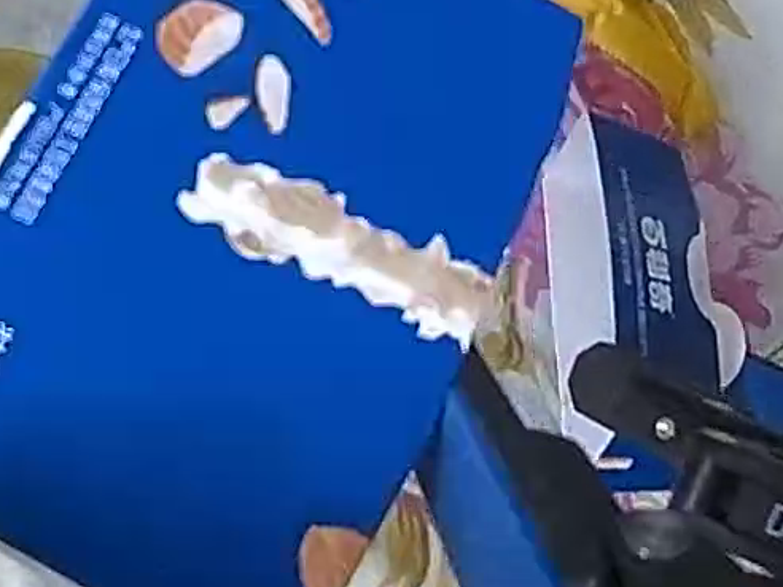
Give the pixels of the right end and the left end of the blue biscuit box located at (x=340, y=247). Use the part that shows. (x=494, y=316) and (x=187, y=177)
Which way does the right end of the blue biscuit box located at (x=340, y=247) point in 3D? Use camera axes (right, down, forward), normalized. [0.89, 0.41, 0.20]
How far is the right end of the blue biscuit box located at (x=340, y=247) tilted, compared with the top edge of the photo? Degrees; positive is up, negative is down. -24
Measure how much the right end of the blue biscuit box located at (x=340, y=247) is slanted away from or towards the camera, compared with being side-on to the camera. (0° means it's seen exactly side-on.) Away from the camera by 8 deg.
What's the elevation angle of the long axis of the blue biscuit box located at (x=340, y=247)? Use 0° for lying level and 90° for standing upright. 12 deg.
